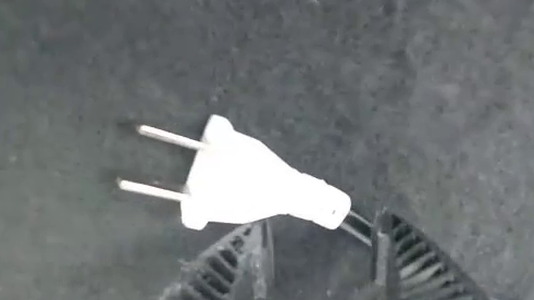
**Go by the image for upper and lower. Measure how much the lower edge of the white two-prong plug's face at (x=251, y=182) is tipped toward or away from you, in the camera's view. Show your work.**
Normal (right, down, forward): x=0.09, y=0.37, z=-0.92
Result: Away from me by 26 degrees.

